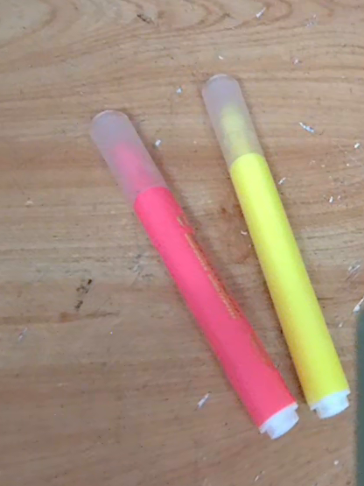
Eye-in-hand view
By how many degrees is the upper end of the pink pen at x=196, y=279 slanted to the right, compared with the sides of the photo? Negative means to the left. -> -30
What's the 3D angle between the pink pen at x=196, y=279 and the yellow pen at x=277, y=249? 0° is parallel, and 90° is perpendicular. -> 12 degrees
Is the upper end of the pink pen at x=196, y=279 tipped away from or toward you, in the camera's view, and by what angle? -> 23 degrees away
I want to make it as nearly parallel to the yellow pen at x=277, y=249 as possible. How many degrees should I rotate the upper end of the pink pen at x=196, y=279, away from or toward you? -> turn it 2 degrees toward me
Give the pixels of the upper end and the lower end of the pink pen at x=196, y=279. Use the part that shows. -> x=102, y=112 and x=284, y=433
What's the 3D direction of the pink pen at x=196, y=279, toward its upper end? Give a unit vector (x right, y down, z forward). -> x=-0.45, y=-0.79, z=0.41
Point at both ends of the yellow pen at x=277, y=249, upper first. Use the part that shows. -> x=216, y=75 and x=335, y=415
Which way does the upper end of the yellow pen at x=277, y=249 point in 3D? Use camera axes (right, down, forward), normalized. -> x=-0.27, y=-0.88, z=0.39
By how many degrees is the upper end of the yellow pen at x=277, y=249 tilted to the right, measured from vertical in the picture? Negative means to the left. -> -19
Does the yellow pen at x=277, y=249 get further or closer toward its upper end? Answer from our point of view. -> further
